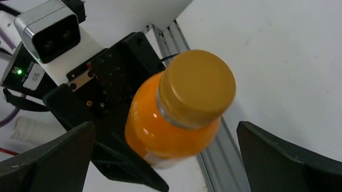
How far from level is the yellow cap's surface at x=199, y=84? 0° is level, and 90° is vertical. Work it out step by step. Normal (right, down, forward): (0.10, -0.42, -0.90)
Up: (-0.70, -0.35, -0.62)
Result: 51 degrees
